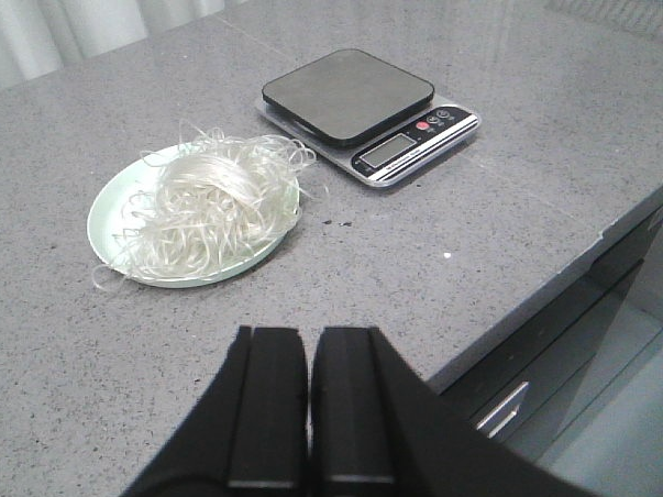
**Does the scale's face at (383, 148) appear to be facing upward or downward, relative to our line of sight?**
Upward.

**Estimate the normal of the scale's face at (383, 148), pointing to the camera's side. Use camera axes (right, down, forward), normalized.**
[0.03, -0.63, -0.77]

